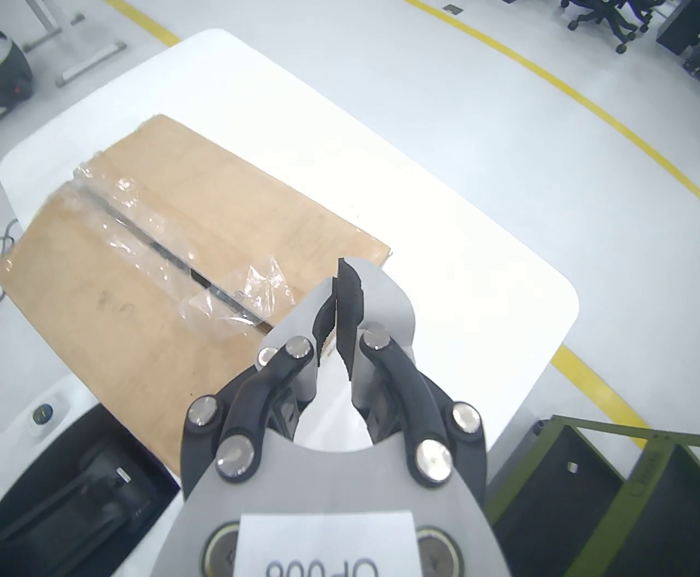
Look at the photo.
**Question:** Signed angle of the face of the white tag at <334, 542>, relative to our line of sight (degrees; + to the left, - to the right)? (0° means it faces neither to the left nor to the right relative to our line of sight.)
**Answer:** 0

